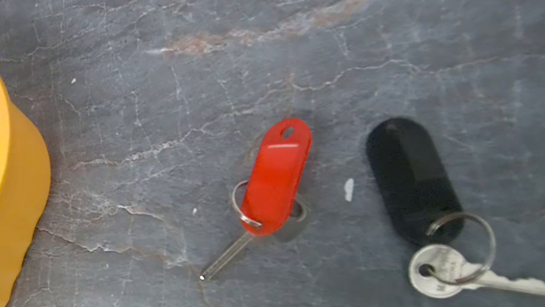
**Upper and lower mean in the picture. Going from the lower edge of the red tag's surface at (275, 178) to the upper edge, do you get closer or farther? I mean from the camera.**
Farther.

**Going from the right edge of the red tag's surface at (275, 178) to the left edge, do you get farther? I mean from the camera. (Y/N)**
Y

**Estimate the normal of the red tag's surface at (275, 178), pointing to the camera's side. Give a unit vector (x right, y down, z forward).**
x=-0.45, y=-0.46, z=-0.77

